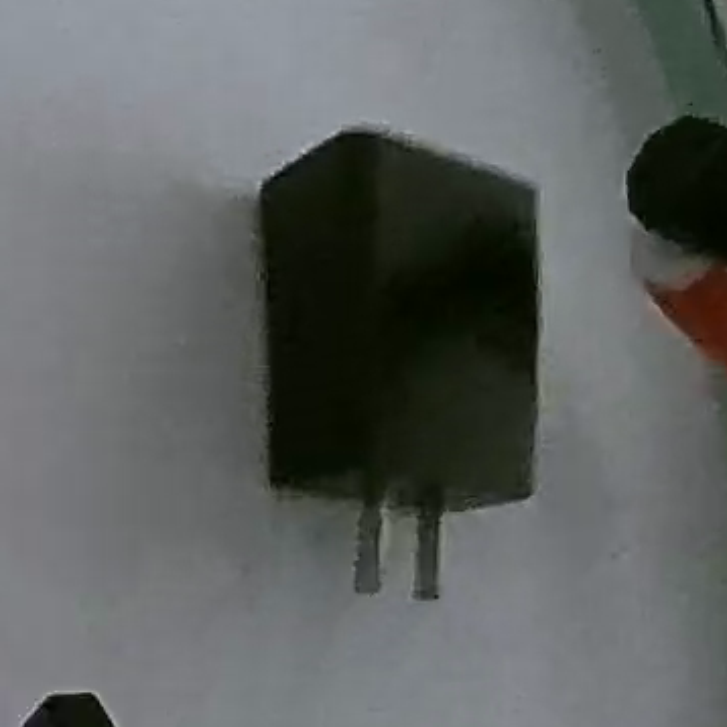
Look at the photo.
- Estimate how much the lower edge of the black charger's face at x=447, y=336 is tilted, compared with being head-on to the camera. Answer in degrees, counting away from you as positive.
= -9
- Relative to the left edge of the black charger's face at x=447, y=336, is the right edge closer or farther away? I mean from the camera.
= farther away
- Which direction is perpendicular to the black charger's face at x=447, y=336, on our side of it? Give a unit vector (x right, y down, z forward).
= x=0.63, y=-0.10, z=-0.77
